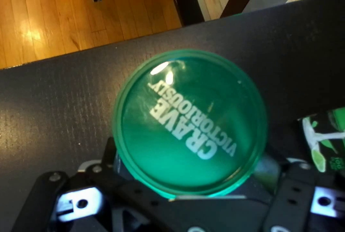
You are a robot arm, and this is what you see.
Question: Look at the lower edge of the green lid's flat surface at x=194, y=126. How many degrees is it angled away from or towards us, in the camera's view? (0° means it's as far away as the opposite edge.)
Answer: 7° towards.

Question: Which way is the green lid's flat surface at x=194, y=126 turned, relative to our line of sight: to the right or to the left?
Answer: Right.

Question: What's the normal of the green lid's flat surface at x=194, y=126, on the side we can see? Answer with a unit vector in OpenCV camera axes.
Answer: [0.11, -0.16, -0.98]

